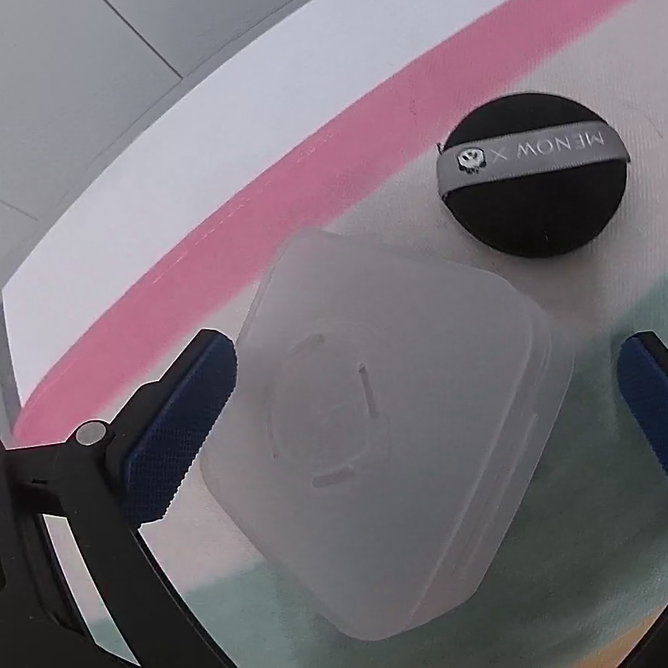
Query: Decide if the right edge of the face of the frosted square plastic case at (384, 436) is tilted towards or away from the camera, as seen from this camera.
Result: towards
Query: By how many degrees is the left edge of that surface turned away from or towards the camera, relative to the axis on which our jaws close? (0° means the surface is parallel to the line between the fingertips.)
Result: away by 14°
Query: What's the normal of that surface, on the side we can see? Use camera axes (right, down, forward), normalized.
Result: [-0.42, -0.06, -0.91]
